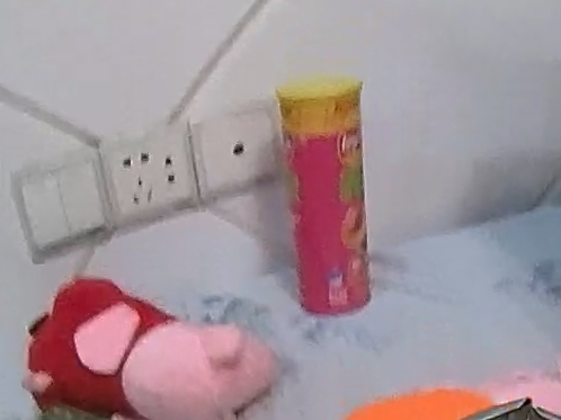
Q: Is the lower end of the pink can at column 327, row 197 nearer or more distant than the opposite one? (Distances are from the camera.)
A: more distant
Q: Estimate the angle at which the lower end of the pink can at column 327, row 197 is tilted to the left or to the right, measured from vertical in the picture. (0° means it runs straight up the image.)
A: right by 4 deg
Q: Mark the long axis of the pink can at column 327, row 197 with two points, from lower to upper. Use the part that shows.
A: column 336, row 314 and column 322, row 81
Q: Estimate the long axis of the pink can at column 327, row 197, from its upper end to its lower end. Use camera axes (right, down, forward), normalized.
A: (0.11, 0.92, 0.39)
